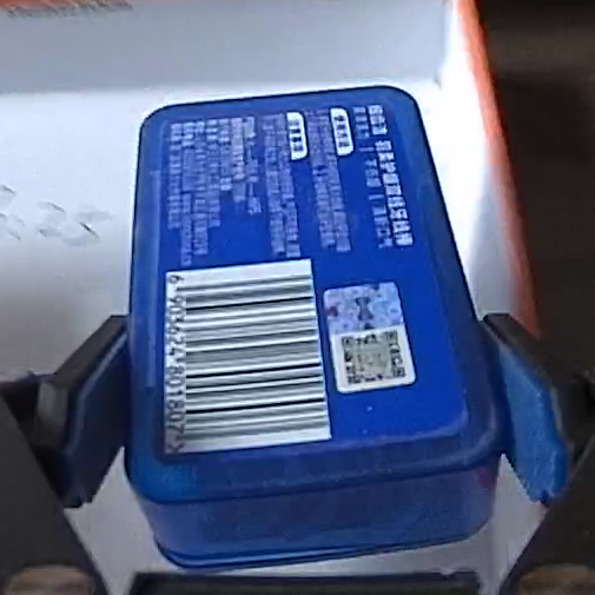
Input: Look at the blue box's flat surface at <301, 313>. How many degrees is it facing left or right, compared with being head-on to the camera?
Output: Left by 4 deg.
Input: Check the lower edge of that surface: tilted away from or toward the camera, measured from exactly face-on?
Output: Toward the camera.
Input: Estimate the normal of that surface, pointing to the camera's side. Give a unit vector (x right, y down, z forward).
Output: (-0.06, -0.59, -0.80)
